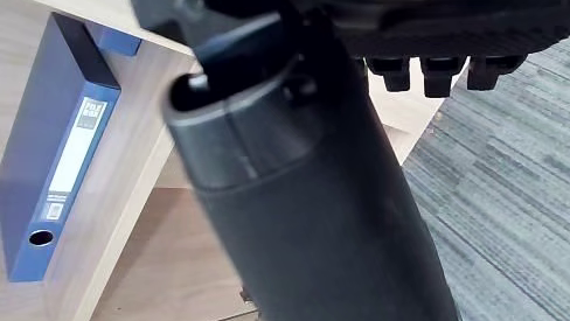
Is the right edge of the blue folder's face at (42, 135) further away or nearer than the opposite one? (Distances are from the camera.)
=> nearer
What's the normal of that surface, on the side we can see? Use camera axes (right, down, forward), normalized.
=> [-0.73, -0.07, -0.68]
